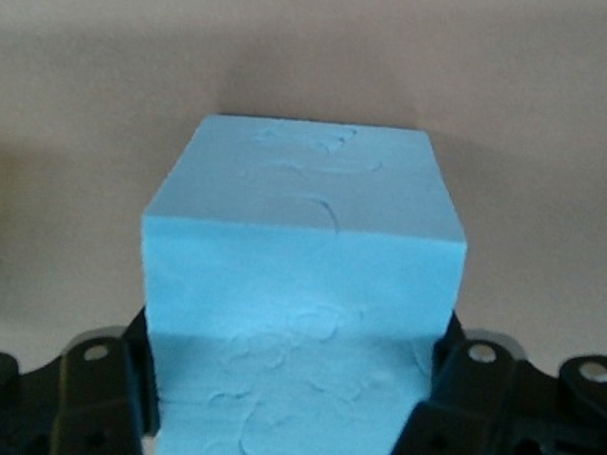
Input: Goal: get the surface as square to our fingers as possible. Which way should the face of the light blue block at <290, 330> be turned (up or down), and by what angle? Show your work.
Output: Normal (right, down, forward): x=-0.01, y=0.51, z=-0.86
Fingers: x=0.06, y=-0.30, z=0.95
Result: Turn it up by 13°
